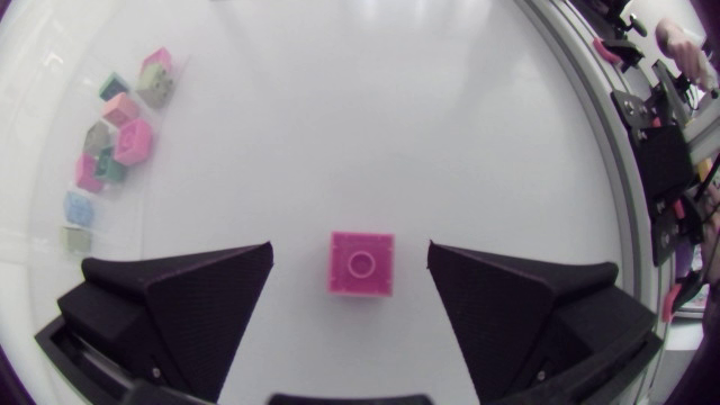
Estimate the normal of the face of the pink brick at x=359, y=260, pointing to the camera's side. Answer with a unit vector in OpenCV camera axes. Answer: (-0.03, -0.19, -0.98)
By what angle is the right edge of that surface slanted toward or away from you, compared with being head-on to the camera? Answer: toward me by 2°
